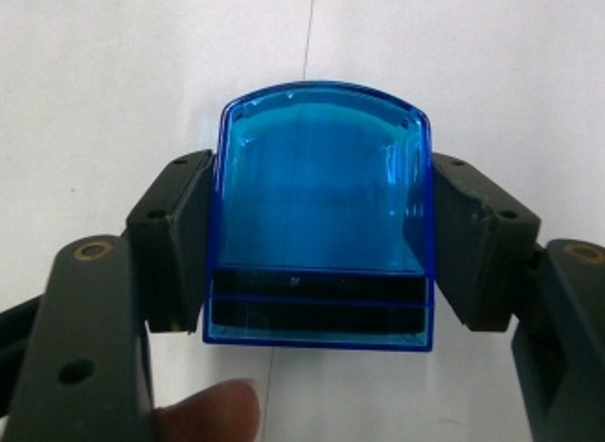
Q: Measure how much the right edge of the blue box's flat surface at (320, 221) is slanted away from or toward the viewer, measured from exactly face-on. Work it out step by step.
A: Normal (right, down, forward): [0.07, -0.14, -0.99]
Result: away by 7°
